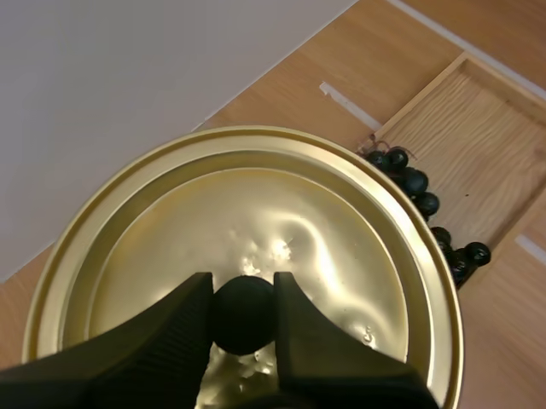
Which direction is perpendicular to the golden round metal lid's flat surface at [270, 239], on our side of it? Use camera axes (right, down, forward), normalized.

[-0.01, -0.23, -0.97]

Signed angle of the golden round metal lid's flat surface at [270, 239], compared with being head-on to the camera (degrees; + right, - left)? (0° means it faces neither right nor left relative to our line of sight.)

-1

